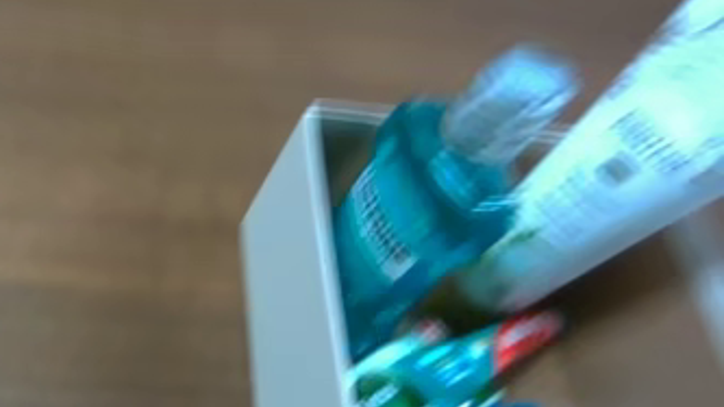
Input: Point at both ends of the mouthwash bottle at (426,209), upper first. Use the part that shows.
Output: (535,48) and (333,346)
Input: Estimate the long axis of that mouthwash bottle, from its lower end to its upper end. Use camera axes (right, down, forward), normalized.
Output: [0.37, -0.72, -0.59]
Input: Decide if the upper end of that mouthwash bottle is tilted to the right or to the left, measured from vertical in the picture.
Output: to the right
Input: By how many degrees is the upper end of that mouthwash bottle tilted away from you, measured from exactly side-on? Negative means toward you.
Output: -36
